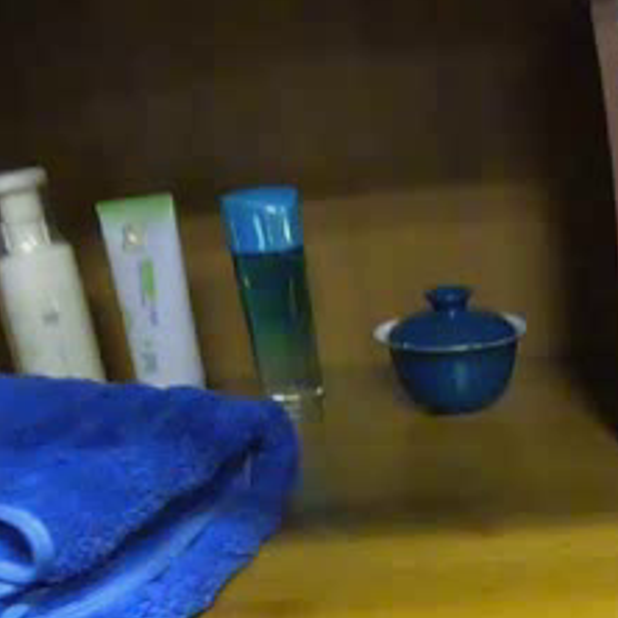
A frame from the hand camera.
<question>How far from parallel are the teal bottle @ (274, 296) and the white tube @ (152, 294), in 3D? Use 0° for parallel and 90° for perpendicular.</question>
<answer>14 degrees</answer>
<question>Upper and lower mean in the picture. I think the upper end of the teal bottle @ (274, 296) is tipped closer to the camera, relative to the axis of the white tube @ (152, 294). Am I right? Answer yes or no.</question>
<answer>yes</answer>
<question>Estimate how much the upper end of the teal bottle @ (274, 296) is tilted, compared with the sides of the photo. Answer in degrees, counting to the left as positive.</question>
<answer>11</answer>
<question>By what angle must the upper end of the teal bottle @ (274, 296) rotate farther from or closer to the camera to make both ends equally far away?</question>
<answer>turn it 18 degrees farther from the camera</answer>
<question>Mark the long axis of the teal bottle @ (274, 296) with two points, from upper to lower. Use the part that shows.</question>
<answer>(254, 188) and (295, 405)</answer>
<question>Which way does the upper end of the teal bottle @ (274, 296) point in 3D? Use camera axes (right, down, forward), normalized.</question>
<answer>x=-0.13, y=-0.94, z=-0.32</answer>
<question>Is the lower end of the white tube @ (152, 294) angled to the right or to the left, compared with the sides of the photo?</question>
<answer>right</answer>
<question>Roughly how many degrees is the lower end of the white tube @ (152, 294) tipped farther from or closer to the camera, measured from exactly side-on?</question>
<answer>2 degrees farther</answer>
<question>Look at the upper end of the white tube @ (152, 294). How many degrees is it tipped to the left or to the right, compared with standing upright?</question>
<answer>3 degrees right</answer>
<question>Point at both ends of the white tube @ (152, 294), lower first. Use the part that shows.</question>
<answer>(172, 393) and (133, 196)</answer>
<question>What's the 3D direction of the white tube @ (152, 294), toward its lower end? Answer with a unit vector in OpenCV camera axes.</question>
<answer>x=0.13, y=0.99, z=0.08</answer>
